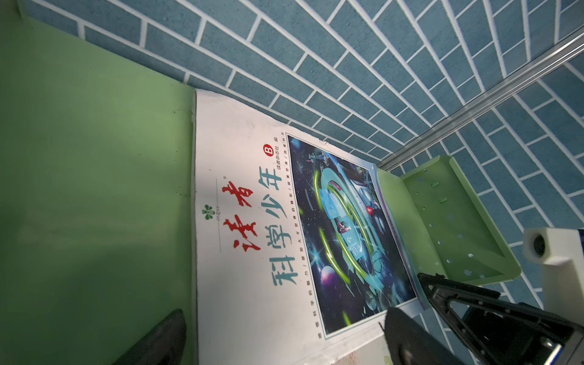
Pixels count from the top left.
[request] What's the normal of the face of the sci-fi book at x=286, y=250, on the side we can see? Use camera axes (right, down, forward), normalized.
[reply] (0.61, -0.48, -0.63)
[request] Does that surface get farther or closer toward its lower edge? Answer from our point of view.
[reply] closer
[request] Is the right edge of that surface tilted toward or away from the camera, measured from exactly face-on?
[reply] away
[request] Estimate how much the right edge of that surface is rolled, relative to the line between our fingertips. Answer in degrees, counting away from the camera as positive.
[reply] 35
